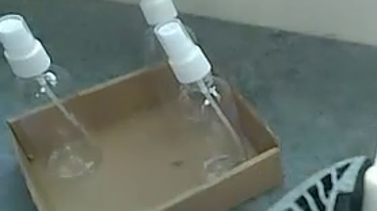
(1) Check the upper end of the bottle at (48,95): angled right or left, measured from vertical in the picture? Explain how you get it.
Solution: Ends: upper (8,15); lower (87,172)
Result: Left.
